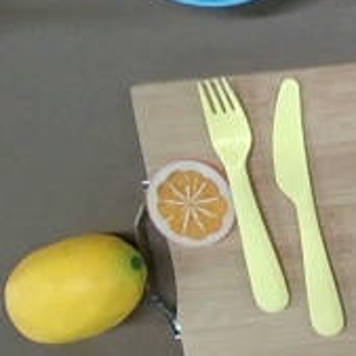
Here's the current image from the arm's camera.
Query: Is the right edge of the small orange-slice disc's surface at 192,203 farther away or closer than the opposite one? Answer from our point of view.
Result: closer
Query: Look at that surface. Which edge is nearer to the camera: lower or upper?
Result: the upper edge
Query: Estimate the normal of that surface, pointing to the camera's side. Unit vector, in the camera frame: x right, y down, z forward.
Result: [-0.42, 0.22, -0.88]
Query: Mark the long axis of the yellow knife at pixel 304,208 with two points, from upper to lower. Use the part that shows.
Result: 276,80 and 332,335
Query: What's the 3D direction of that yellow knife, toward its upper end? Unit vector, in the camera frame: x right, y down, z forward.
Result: [-0.23, -0.96, -0.15]
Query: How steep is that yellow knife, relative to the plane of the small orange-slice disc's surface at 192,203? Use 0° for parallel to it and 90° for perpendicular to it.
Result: 1 degree
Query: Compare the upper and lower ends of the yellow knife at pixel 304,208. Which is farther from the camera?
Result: the lower end
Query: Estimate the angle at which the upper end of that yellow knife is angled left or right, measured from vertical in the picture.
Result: 13 degrees left
